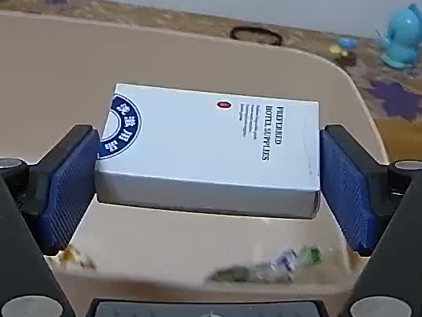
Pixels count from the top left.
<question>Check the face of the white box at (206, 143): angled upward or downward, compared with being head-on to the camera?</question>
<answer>up</answer>
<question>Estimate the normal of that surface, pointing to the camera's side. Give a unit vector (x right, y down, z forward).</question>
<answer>(0.03, -0.56, -0.82)</answer>
